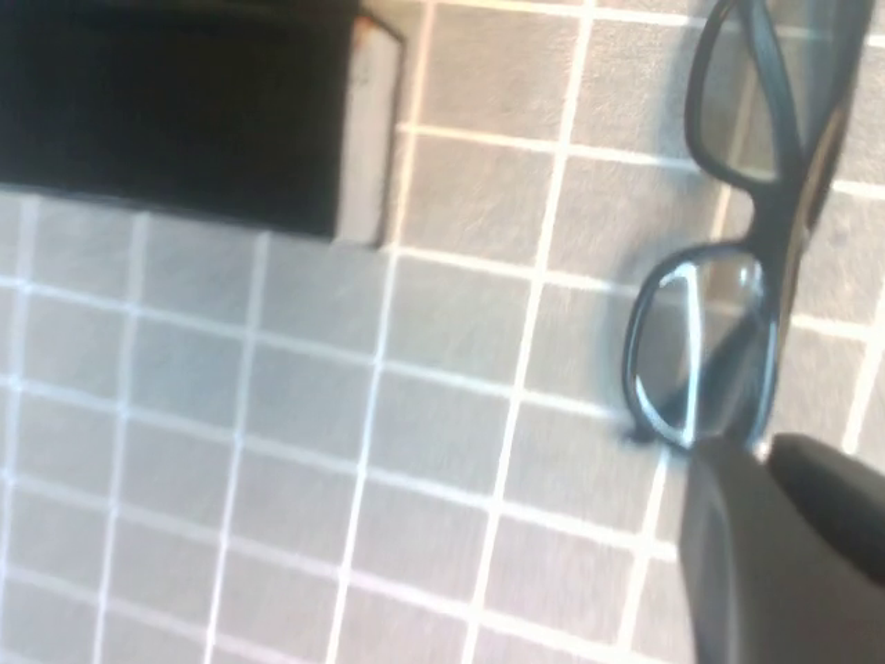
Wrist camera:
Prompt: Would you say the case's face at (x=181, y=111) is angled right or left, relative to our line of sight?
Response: Left.

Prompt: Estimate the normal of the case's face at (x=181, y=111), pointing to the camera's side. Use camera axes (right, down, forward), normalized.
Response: x=-0.34, y=0.14, z=-0.93

